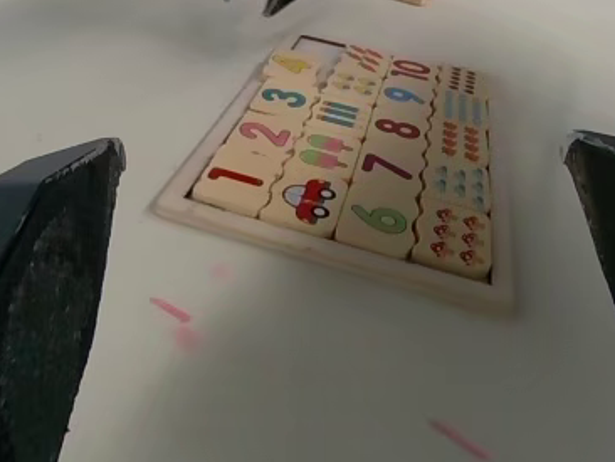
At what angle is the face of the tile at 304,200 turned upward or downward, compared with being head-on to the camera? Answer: 52° upward.
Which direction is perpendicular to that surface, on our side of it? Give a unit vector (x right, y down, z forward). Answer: (0.15, -0.75, -0.64)
